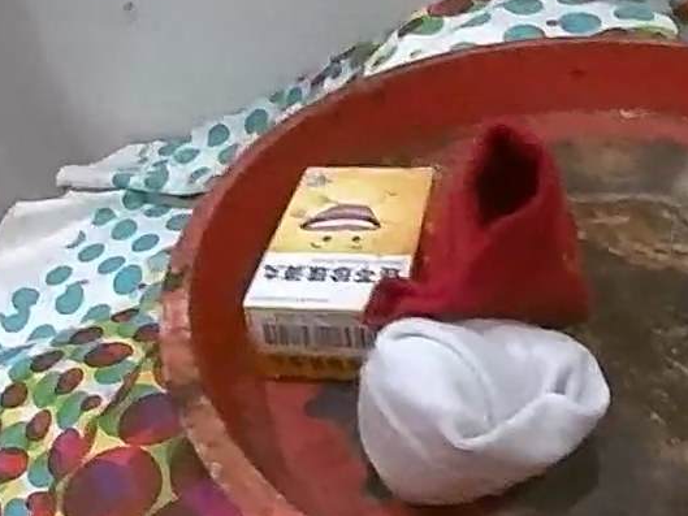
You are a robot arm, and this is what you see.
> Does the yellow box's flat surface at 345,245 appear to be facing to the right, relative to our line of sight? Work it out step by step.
Normal (right, down, forward): [-0.12, -0.81, -0.57]
Result: No
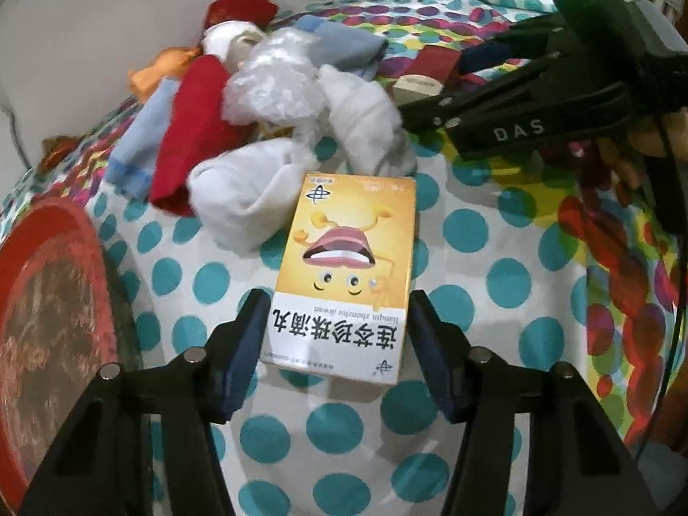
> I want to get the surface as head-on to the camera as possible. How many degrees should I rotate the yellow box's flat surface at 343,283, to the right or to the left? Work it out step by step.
Normal (right, down, forward): [-0.11, -0.35, -0.93]
Result: Turn it 6° right
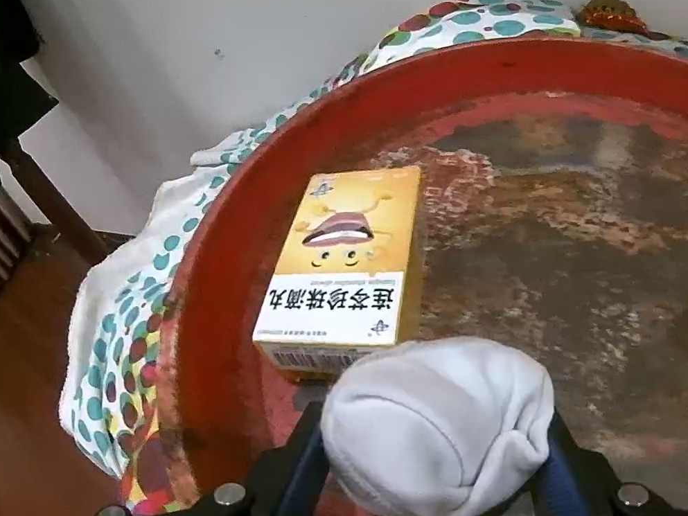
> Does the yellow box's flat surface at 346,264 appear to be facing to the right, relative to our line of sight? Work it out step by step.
Normal (right, down, forward): [-0.25, -0.66, -0.71]
Result: No
